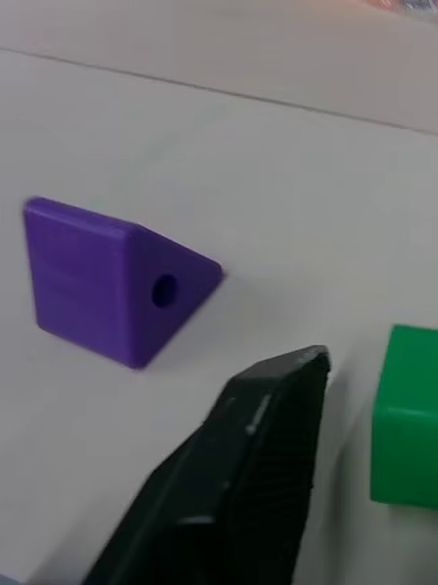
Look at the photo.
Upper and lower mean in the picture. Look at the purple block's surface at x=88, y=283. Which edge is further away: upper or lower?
The lower edge
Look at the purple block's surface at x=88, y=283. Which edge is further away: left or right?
The left edge
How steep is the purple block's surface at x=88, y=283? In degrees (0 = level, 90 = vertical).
65 degrees
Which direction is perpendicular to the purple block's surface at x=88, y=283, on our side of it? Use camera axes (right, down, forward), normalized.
x=-0.58, y=0.33, z=-0.75
